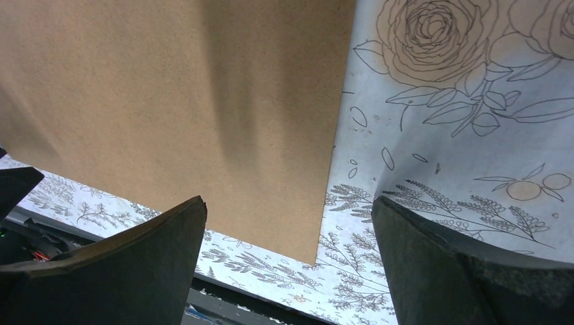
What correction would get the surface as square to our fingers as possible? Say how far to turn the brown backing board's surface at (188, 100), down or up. turn it down by 12 deg
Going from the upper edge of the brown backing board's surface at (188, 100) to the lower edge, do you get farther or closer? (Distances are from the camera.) farther
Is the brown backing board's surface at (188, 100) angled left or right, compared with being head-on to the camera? left
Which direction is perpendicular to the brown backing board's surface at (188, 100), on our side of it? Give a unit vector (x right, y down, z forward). (-0.35, 0.57, -0.74)
